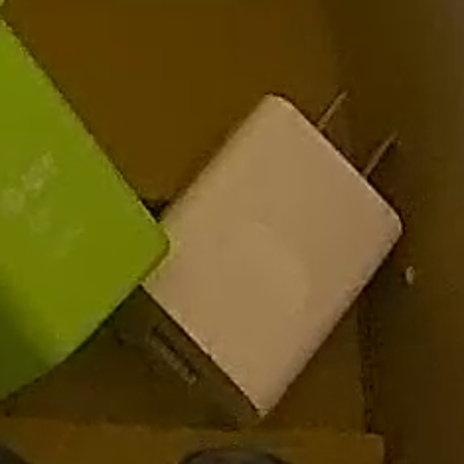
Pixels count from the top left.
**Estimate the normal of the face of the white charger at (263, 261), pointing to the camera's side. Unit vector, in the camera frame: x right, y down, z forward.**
(0.40, -0.31, -0.86)

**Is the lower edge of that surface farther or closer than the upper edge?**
closer

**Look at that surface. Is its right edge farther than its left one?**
yes

